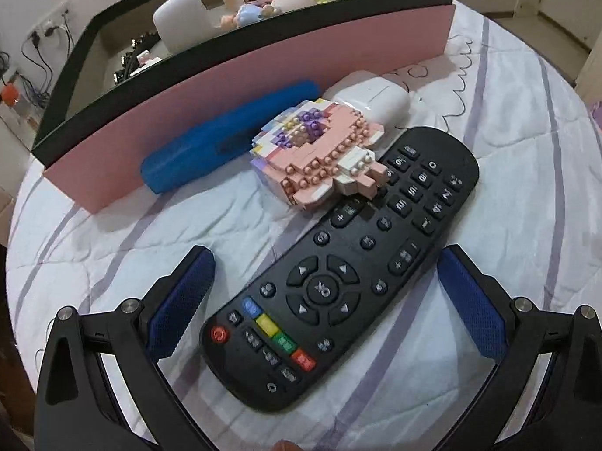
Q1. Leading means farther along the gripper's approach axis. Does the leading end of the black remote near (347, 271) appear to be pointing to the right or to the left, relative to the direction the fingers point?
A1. To the right

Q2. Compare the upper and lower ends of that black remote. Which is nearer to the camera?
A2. The lower end

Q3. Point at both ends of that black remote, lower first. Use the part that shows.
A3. (224, 386) and (454, 137)

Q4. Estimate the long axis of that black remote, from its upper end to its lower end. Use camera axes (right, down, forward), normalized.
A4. (-0.71, 0.68, -0.20)

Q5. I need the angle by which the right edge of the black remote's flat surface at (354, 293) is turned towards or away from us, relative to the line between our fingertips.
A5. 2 deg towards us

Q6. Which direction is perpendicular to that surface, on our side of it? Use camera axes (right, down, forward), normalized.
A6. (-0.10, -0.38, -0.92)

